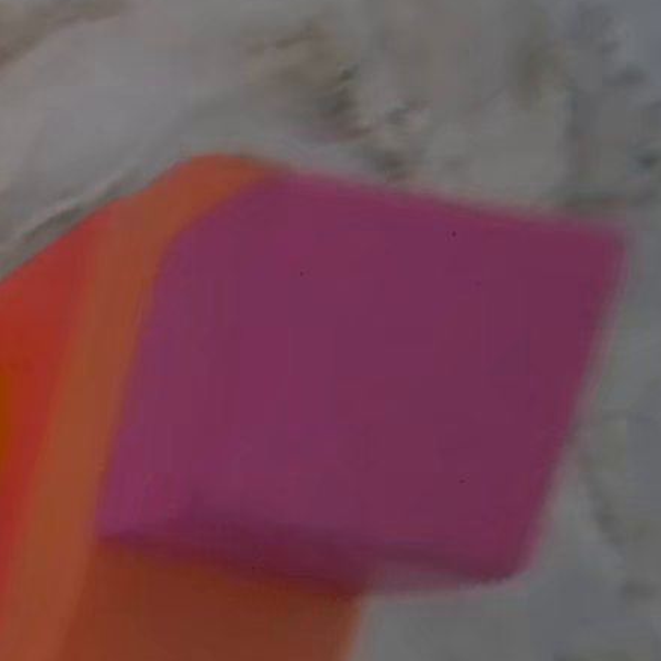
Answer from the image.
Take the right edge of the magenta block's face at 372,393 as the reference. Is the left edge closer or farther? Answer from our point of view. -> Closer.
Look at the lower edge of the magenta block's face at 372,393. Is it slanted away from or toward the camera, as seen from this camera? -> Toward.
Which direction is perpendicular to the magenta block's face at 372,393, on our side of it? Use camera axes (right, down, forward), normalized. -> (0.55, -0.27, -0.79)
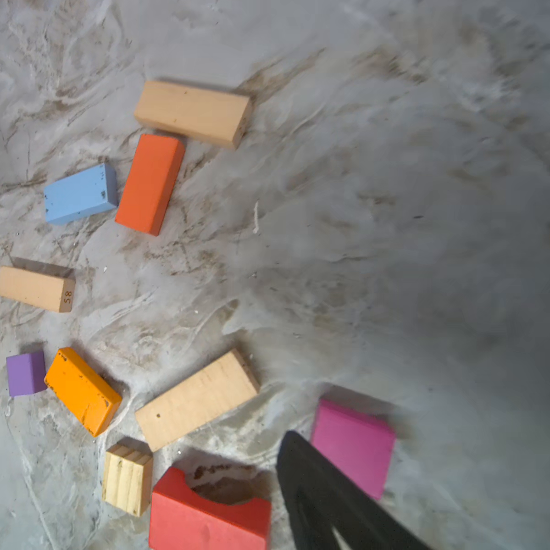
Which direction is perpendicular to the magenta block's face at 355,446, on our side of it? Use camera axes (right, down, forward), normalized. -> (-0.08, -0.08, -0.99)
